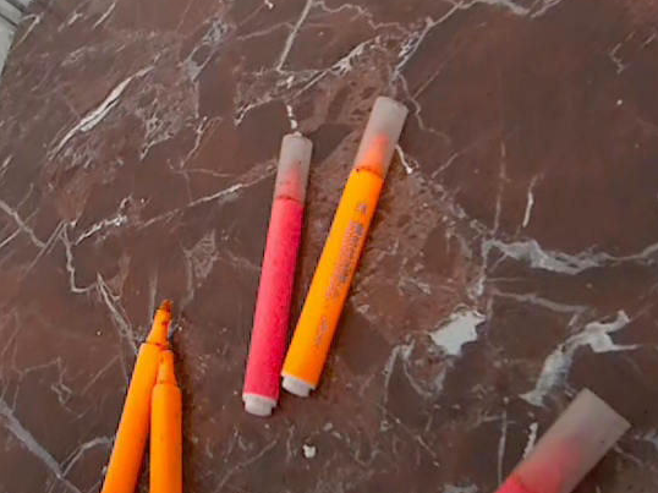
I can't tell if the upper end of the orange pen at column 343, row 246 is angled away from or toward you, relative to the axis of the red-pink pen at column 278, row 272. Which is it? Toward
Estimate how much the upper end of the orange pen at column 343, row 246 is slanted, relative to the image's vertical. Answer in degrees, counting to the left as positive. -19
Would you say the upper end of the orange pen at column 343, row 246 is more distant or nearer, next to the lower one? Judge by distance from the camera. More distant
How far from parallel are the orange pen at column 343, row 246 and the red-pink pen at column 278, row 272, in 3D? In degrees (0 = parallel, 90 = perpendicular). 16°
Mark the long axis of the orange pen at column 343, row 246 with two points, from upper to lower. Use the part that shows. column 393, row 100 and column 292, row 393
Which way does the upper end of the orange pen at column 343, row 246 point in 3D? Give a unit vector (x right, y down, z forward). [0.34, -0.91, 0.25]
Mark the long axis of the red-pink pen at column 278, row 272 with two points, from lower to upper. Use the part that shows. column 256, row 414 and column 299, row 134
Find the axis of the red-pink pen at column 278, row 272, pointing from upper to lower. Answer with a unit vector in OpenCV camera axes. [-0.13, 0.89, -0.43]
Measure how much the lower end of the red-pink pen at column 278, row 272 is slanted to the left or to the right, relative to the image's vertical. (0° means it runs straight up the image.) 9° left
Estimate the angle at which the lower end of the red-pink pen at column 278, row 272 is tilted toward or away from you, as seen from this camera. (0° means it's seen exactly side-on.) 24° toward
